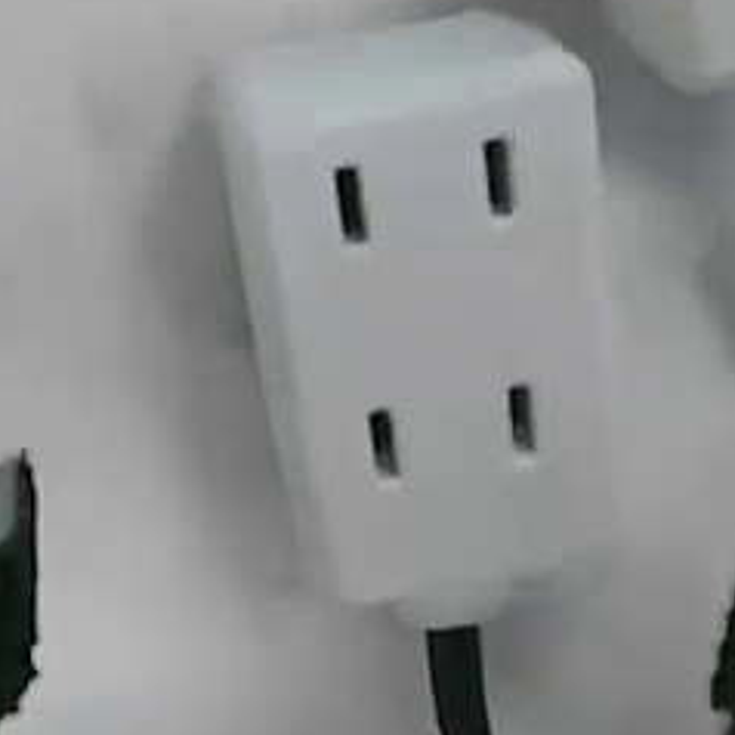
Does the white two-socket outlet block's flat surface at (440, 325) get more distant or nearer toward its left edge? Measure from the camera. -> Nearer
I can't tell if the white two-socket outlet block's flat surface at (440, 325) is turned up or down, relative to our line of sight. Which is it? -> Down
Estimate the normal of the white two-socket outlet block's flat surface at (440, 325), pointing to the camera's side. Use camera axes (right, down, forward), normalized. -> [0.19, 0.48, -0.86]
